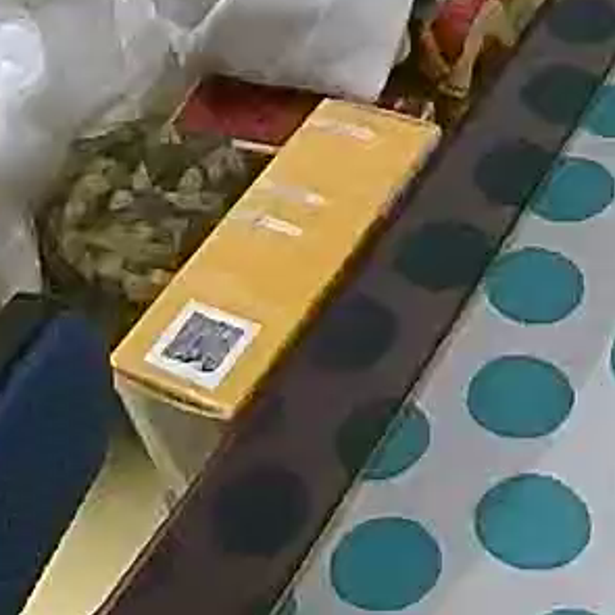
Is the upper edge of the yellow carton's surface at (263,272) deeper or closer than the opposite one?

Deeper.

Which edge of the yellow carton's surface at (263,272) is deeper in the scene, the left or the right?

Left.

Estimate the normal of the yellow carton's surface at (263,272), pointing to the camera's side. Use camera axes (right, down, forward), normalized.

x=-0.17, y=-0.65, z=-0.74

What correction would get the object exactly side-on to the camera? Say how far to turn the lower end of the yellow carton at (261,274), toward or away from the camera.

Turn it away from the camera by 30°.

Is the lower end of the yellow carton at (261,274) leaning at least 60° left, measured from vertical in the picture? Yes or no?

No.

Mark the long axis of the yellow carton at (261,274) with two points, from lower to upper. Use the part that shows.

(129,450) and (395,98)

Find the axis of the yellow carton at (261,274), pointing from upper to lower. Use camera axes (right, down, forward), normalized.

x=-0.51, y=0.71, z=-0.49

